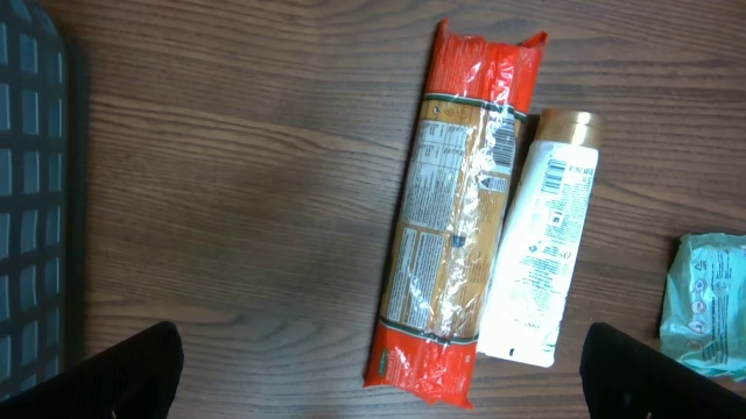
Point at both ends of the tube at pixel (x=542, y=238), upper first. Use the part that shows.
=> (x=575, y=110) and (x=510, y=363)
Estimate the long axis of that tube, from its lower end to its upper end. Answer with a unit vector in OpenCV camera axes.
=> x=0.14, y=-0.96, z=-0.22
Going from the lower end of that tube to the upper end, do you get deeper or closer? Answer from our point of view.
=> closer
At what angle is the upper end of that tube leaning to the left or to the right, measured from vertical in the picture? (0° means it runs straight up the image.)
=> 14° to the right
